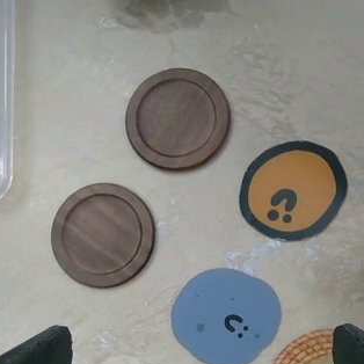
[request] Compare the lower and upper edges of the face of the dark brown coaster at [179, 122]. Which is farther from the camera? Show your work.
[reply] Normal (right, down, forward): [-0.14, -0.28, -0.95]
Result: The upper edge.
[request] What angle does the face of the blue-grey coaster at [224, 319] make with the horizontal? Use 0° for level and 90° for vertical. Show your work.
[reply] Normal (right, down, forward): [-0.12, -0.27, -0.96]
Up: [-0.12, -0.26, -0.96]
Result: 0 deg.
